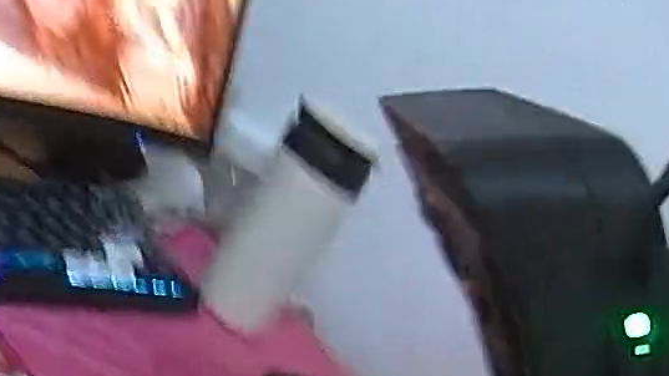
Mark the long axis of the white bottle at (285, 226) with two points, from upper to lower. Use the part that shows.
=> (341, 125) and (223, 325)
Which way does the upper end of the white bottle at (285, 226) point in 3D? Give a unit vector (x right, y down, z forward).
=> x=0.54, y=-0.80, z=-0.28
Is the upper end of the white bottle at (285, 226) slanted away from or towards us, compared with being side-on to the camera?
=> towards
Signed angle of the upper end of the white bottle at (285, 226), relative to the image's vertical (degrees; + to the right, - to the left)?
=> 31
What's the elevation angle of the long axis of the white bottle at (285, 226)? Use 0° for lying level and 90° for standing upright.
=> 86 degrees
